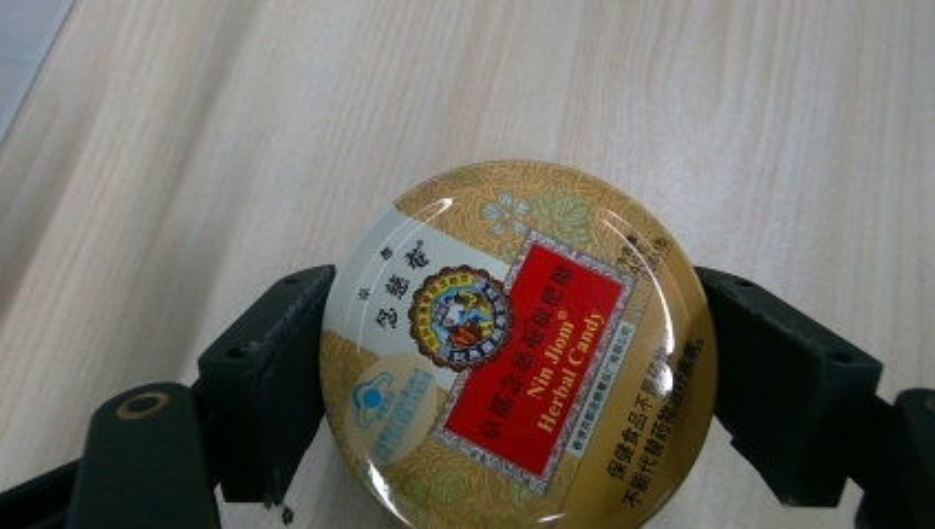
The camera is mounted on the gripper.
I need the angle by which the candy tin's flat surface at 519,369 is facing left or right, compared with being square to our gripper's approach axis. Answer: Right by 1°.
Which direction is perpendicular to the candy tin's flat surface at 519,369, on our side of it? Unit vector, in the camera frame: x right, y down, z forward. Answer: [0.02, -0.22, -0.98]
